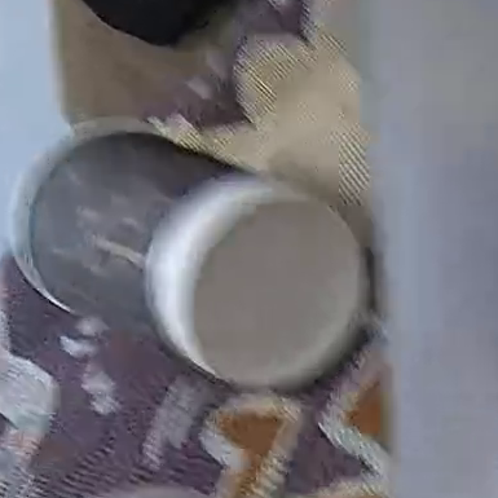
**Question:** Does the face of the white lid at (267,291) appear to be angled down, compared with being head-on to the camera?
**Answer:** Yes.

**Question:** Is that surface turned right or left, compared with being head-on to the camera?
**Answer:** Right.

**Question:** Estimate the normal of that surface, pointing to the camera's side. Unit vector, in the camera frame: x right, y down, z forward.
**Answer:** x=0.45, y=0.19, z=-0.88

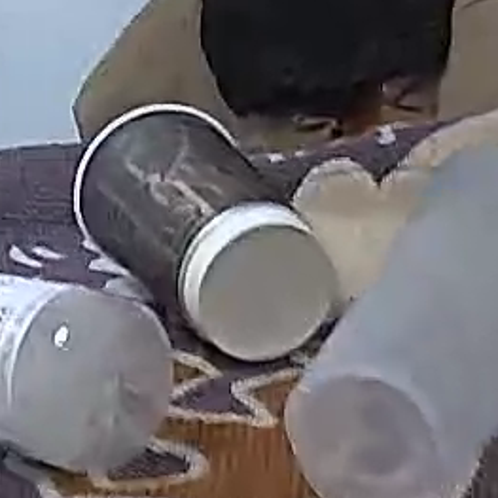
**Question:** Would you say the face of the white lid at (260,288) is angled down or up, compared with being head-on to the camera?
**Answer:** Down.

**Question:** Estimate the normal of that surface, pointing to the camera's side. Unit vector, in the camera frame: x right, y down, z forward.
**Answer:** x=0.37, y=0.32, z=-0.87

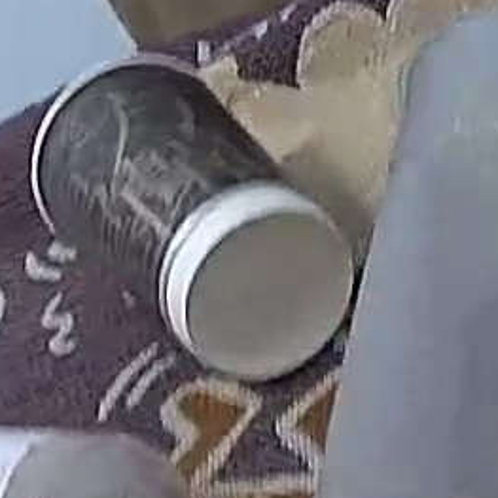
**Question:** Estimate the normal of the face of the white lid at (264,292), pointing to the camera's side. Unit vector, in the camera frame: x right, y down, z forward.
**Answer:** x=0.38, y=0.37, z=-0.84

